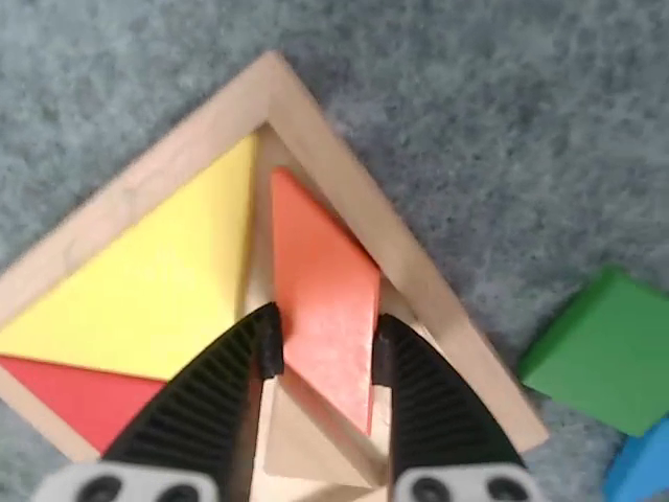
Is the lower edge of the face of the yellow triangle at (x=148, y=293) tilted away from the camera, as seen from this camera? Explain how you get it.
Normal (right, down, forward): [-0.07, 0.38, -0.92]
Result: yes
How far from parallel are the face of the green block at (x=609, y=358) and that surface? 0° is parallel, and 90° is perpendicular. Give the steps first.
Normal (right, down, forward): [-0.11, 0.41, -0.91]
Other normal: [-0.07, 0.38, -0.92]
Result: 3°
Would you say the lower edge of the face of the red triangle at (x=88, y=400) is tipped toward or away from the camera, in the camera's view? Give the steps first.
Normal (right, down, forward): [-0.09, 0.37, -0.92]
Result: away
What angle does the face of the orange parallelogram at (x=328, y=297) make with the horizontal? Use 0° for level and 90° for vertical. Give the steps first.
Normal (right, down, forward): [-0.11, 0.30, -0.95]
Up: [-0.09, 0.39, -0.92]
Result: 5°
